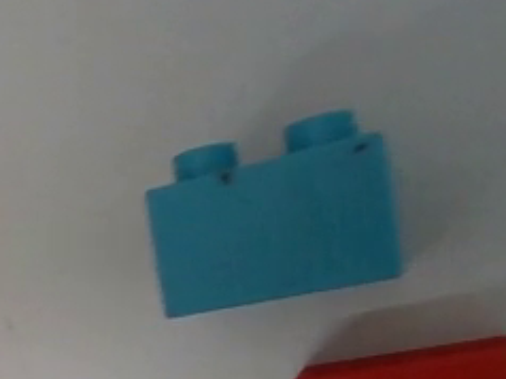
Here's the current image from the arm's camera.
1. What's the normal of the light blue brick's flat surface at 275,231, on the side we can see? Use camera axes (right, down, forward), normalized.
(-0.14, -0.04, -0.99)
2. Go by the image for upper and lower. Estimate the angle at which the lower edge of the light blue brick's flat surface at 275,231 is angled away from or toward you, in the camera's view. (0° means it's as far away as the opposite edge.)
0 deg
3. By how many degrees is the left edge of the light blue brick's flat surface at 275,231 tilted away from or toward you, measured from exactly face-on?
away from me by 7 deg
